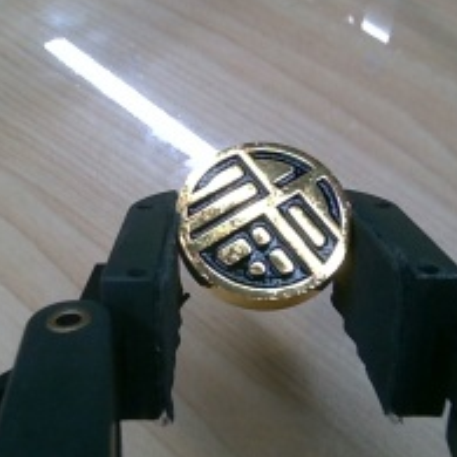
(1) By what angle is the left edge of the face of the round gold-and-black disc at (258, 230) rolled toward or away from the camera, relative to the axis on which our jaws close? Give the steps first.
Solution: Normal (right, down, forward): [-0.08, -0.42, -0.90]
Line between the fingertips: [1.00, 0.00, 0.03]
Result: away from the camera by 7°
